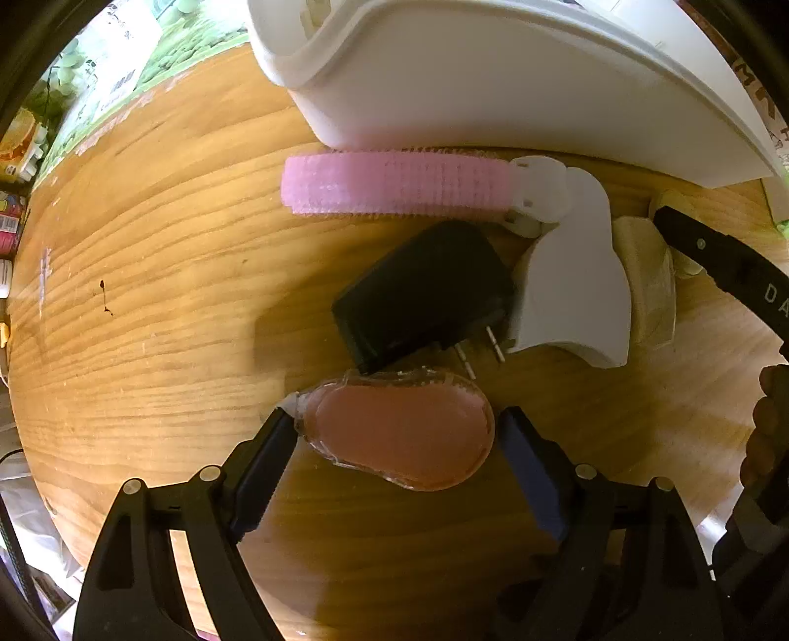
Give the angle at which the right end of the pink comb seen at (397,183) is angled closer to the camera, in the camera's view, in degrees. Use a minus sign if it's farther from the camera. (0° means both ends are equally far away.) 1
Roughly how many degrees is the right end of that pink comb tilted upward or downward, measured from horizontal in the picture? down by 1°
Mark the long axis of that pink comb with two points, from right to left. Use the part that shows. (514,192) and (280,188)
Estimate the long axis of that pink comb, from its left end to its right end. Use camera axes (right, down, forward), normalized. (1.00, 0.02, -0.02)
